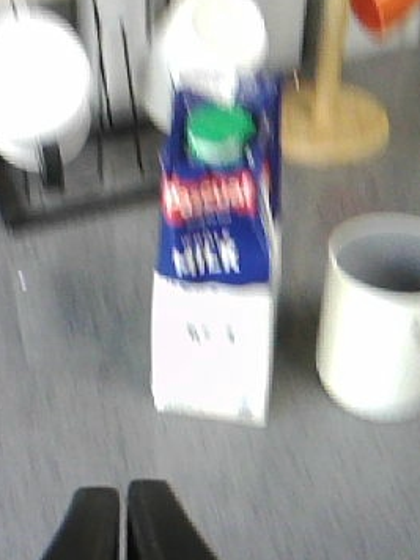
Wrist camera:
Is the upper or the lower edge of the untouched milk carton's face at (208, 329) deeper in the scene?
lower
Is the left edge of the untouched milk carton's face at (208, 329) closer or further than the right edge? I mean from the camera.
further
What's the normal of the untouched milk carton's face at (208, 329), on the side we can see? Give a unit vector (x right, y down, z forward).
(-0.14, 0.58, -0.80)
